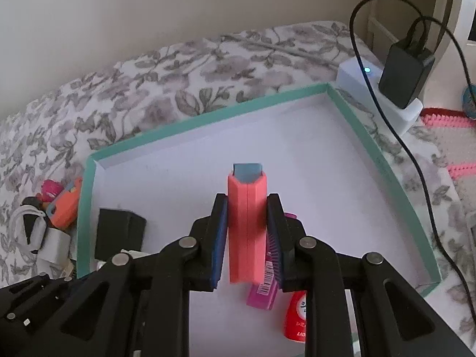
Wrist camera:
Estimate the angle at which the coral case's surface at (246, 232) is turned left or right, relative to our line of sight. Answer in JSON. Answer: {"direction": "right", "degrees": 3}
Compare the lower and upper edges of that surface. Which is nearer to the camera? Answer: upper
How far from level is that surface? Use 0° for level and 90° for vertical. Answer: 40°
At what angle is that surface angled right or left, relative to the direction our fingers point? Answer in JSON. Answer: {"direction": "right", "degrees": 2}
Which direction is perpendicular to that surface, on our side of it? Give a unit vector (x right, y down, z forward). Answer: (0.01, 0.20, -0.98)
